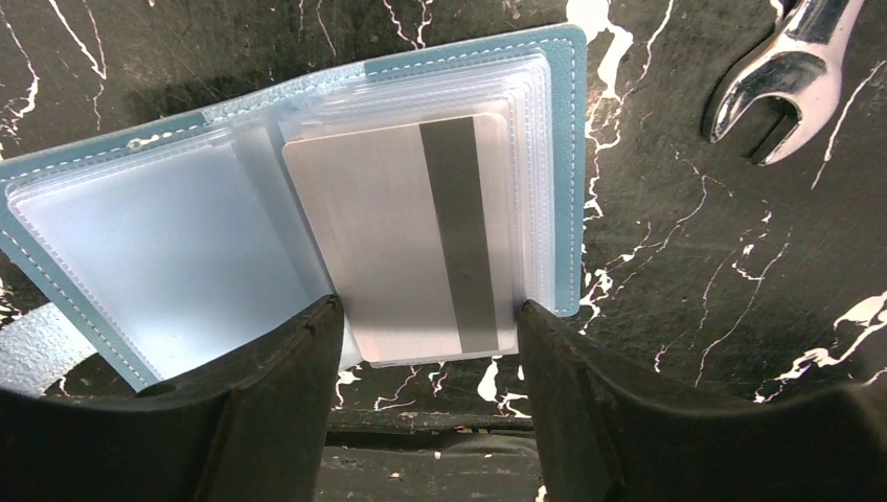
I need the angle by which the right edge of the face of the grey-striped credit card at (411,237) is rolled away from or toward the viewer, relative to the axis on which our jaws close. 1° toward the viewer
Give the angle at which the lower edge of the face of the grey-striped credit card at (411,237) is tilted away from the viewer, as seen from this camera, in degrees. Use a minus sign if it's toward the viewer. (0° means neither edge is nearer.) 35
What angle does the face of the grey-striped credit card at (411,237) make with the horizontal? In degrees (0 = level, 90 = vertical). 3°
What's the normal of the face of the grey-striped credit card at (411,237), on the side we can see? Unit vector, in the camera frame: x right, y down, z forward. [-0.01, 0.60, -0.80]
